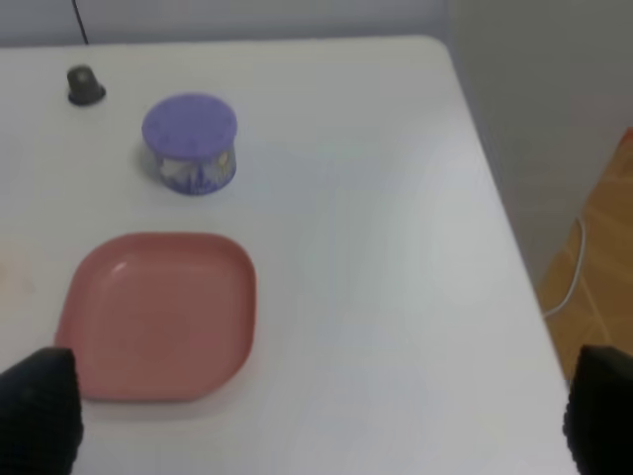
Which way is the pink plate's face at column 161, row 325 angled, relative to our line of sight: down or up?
up
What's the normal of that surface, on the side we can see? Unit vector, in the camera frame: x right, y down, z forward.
[0.06, -0.62, -0.78]
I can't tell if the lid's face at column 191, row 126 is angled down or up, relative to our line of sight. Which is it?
up
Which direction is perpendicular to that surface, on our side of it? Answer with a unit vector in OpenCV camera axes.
[0.06, -0.60, -0.80]
